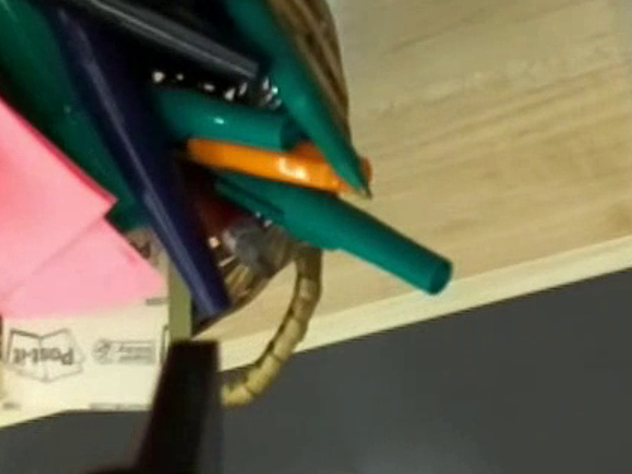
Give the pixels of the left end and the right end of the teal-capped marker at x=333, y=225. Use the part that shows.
x=215, y=175 and x=451, y=276

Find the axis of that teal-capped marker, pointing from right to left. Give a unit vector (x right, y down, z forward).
[-0.76, -0.33, 0.56]

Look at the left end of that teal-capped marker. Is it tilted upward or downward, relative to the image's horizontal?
Up.

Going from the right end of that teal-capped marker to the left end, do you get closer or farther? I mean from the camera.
Farther.

